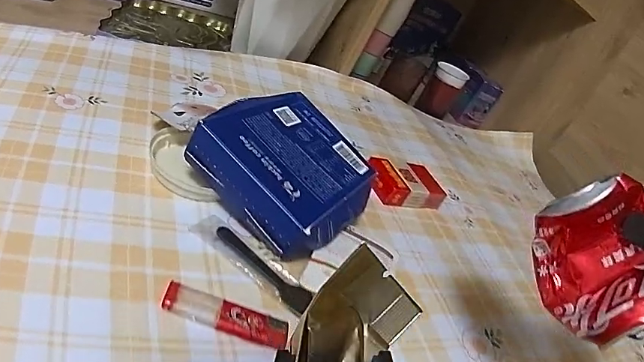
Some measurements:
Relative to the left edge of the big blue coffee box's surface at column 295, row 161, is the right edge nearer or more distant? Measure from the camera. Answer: More distant
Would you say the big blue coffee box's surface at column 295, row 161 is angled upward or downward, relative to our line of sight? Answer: Upward
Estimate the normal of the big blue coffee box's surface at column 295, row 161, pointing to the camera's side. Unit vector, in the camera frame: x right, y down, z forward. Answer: x=0.58, y=-0.65, z=-0.49
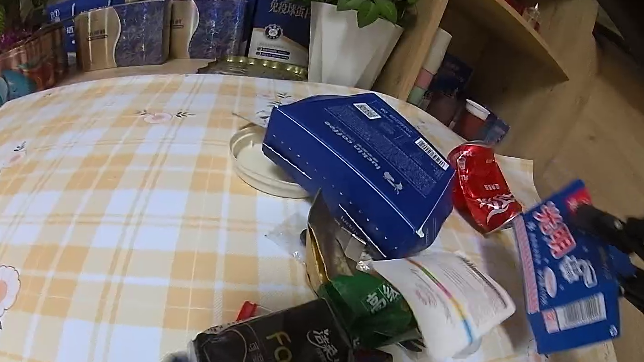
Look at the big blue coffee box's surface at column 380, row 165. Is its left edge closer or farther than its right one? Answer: Closer
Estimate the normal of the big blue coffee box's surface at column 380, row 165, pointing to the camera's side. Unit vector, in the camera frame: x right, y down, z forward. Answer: x=0.46, y=-0.68, z=-0.57
